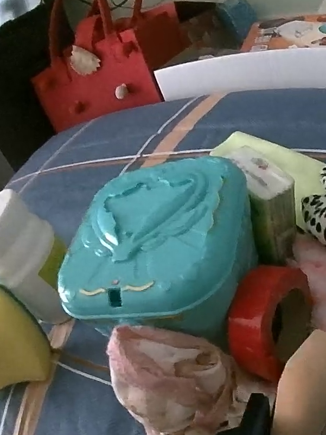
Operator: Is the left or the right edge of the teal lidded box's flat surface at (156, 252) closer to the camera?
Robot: Right.
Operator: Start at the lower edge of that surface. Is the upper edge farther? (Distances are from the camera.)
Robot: Yes.
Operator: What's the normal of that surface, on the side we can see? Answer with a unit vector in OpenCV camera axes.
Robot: (-0.40, -0.63, -0.66)
